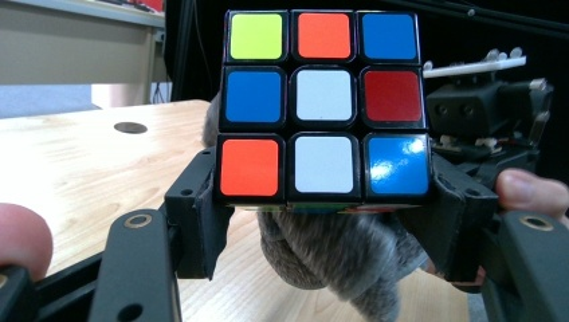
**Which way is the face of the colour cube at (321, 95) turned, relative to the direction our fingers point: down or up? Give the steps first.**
Normal (right, down, forward): (-0.02, -0.19, -0.98)
Fingers: (0.00, -0.32, 0.95)
Result: Up.

